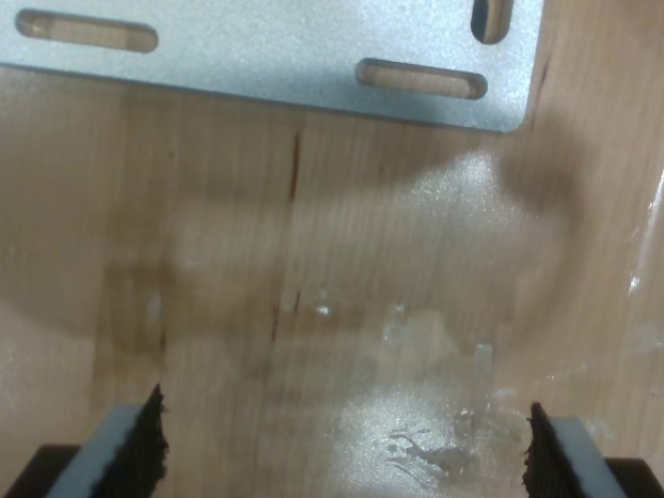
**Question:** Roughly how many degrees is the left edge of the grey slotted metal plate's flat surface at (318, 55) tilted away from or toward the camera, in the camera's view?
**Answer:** Toward by 1°

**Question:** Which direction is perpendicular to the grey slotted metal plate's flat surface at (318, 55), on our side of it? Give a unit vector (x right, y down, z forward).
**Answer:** [0.03, 0.19, -0.98]

